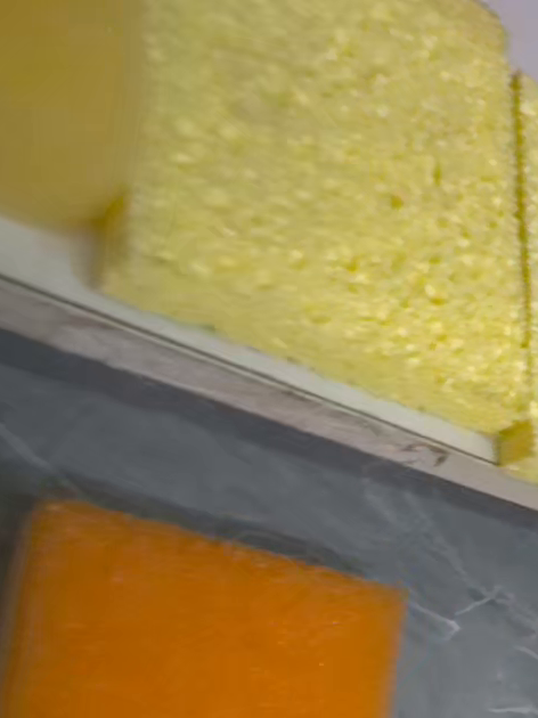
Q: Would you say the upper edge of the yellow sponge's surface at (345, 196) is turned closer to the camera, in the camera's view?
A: nope
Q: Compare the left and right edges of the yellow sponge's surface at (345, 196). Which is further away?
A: right
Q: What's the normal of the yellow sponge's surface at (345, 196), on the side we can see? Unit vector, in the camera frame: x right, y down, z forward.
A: (0.41, -0.42, -0.81)
